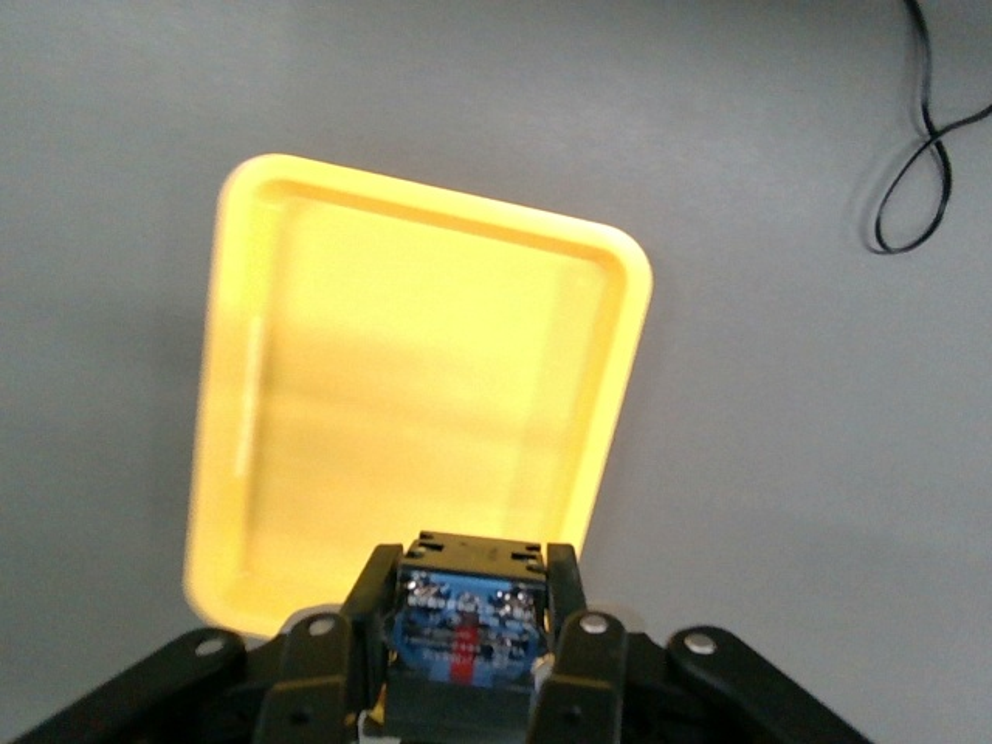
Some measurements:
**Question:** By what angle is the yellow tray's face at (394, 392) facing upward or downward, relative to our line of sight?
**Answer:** 16° downward

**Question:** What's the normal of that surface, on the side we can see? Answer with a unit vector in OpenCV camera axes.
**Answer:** x=-0.02, y=0.24, z=-0.97

